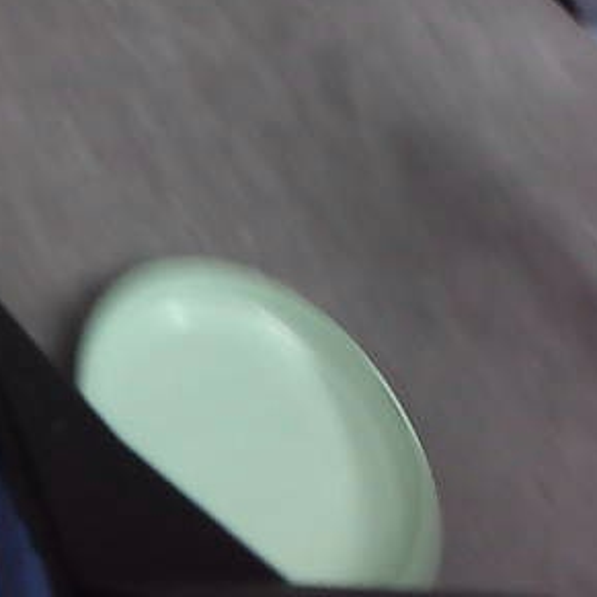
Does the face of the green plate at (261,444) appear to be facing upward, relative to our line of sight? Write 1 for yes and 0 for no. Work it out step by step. Normal (right, down, forward): x=0.52, y=-0.51, z=-0.68
Result: 1
